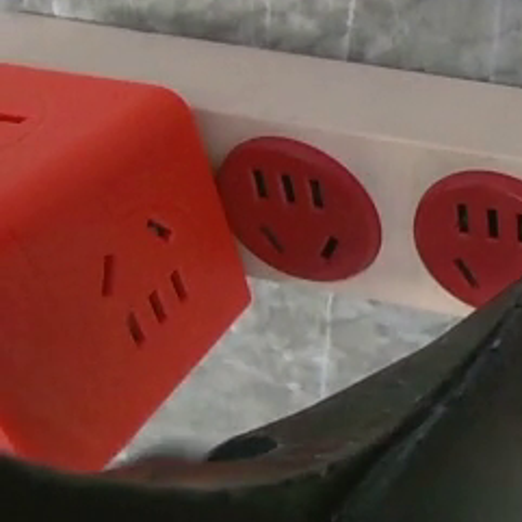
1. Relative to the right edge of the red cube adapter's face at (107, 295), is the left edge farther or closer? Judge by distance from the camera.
Closer
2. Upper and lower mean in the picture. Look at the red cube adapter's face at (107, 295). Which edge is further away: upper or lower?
The lower edge
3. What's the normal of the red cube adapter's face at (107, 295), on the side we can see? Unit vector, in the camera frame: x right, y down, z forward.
x=0.83, y=0.14, z=-0.53
